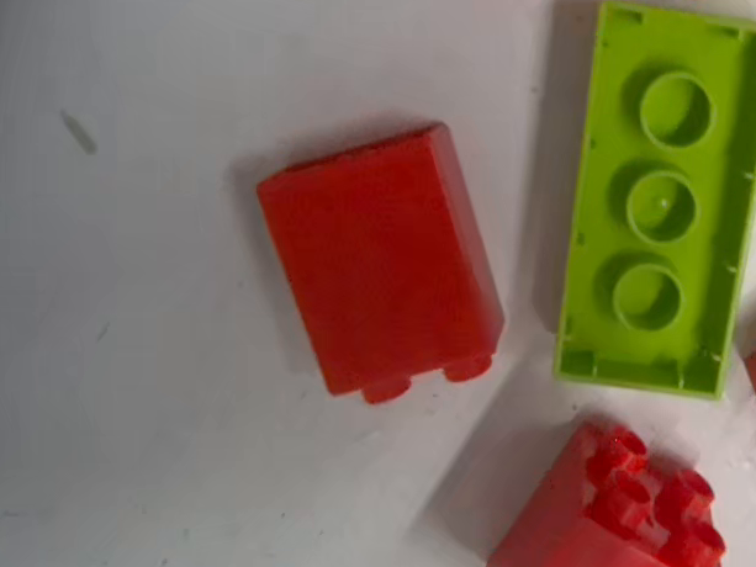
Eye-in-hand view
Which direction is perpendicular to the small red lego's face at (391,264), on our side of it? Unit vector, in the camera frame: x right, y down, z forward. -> (-0.27, 0.32, -0.91)
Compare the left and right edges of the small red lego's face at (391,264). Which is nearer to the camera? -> right
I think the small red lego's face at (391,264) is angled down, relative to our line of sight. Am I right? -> yes
